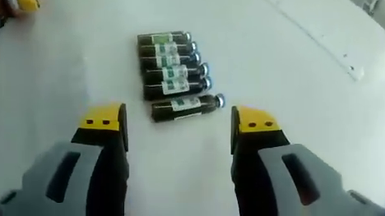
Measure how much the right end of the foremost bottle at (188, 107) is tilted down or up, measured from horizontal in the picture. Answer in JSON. {"direction": "up", "degrees": 11}
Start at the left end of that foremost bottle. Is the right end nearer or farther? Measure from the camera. farther
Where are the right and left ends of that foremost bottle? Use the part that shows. (224, 99) and (151, 113)
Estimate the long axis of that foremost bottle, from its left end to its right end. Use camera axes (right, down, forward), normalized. [0.95, -0.20, 0.23]
